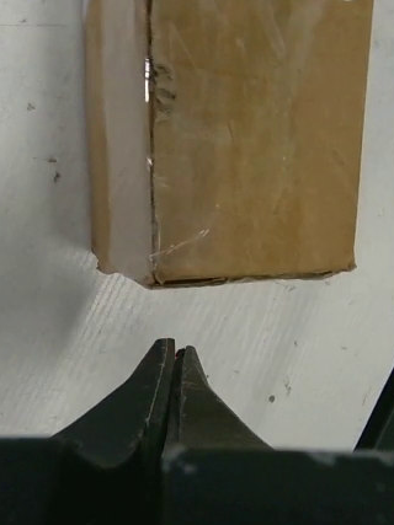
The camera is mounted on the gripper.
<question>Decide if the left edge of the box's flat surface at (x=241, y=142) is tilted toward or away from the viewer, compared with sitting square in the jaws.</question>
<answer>toward the viewer</answer>
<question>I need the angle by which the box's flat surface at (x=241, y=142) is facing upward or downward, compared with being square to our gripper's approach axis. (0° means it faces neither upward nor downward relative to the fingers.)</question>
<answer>40 deg upward</answer>
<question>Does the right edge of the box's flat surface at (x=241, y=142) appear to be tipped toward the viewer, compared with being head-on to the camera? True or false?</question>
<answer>false</answer>
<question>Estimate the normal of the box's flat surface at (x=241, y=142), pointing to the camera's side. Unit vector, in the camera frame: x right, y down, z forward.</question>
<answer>(0.39, 0.10, -0.91)</answer>
